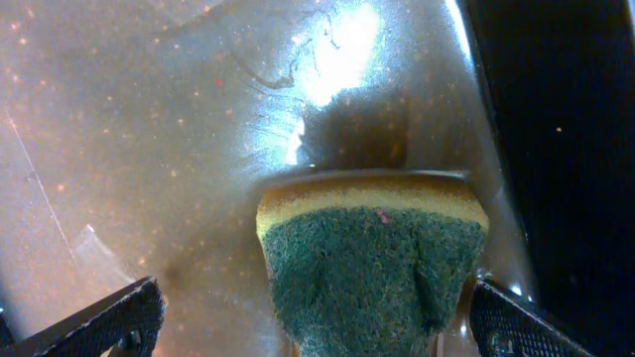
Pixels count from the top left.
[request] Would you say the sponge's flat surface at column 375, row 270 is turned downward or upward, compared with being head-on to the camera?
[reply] Down
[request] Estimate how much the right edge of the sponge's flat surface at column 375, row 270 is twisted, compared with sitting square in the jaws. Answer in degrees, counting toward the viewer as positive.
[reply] 5
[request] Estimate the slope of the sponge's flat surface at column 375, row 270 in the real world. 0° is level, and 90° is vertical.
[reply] 5°
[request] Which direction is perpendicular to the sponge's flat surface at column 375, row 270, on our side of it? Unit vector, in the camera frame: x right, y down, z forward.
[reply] x=-0.08, y=0.07, z=-0.99
